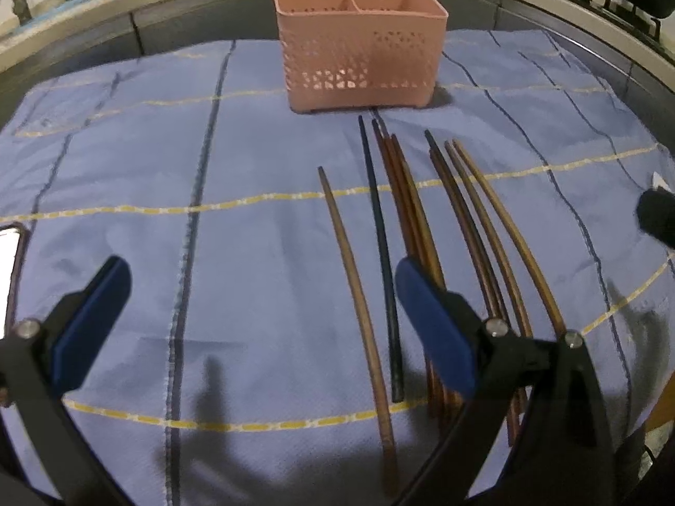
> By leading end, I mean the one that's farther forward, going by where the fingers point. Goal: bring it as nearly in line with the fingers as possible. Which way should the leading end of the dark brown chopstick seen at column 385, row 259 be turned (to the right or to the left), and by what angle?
turn it 6° left
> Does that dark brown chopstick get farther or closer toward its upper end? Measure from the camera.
farther
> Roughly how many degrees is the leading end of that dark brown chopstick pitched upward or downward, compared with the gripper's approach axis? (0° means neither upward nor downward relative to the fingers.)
32° up
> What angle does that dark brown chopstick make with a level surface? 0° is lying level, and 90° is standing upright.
0°
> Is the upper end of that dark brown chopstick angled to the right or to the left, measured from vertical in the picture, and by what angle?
8° left
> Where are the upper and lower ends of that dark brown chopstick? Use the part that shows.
column 358, row 116 and column 396, row 402
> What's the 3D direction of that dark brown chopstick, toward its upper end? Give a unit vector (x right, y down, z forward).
(-0.06, -0.87, 0.49)
